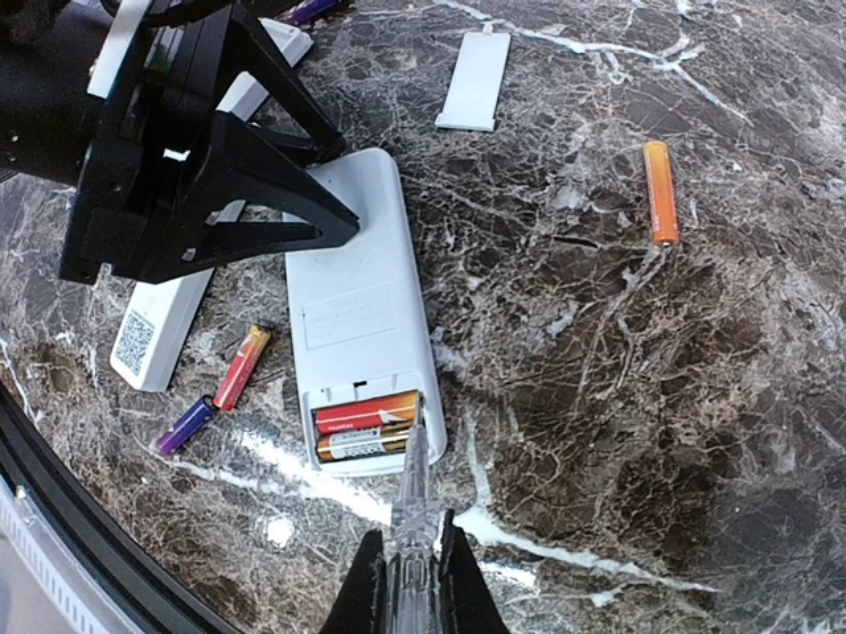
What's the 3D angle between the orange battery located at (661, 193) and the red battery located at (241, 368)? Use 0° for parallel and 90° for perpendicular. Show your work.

Ends: upper (655, 141); lower (665, 244)
Axis, lower to upper (right, down, forward): x=0.09, y=-0.98, z=0.15
Other ends: upper (263, 327); lower (221, 410)
Other axis, lower to upper: x=0.50, y=-0.87, z=0.02
Result: 25 degrees

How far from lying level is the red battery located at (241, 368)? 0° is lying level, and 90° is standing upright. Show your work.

Ends: lower (221, 410); upper (263, 327)
Axis, upper to lower (right, down, forward): x=-0.50, y=0.87, z=-0.02
Up: x=-0.28, y=-0.18, z=-0.94
Result: 0 degrees

